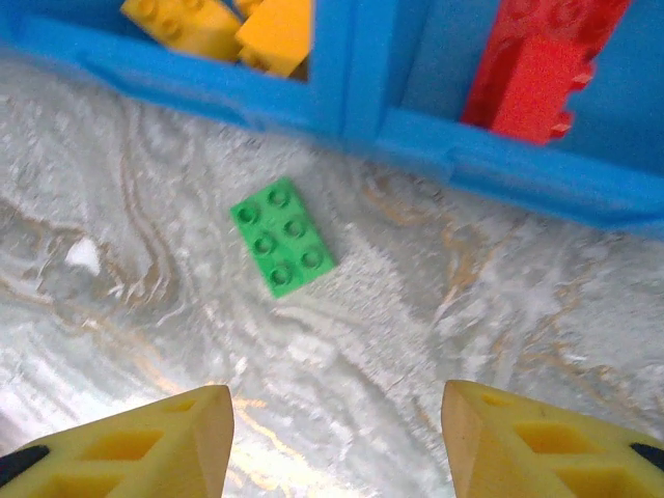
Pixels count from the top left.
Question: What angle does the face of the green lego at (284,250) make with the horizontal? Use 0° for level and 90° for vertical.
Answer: 1°

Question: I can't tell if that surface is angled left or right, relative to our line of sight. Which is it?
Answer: left

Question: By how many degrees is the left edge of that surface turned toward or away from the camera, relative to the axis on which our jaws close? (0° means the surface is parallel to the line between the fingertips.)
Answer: 7° away from the camera

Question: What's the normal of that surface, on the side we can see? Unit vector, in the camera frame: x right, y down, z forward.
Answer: x=-0.13, y=-0.04, z=-0.99

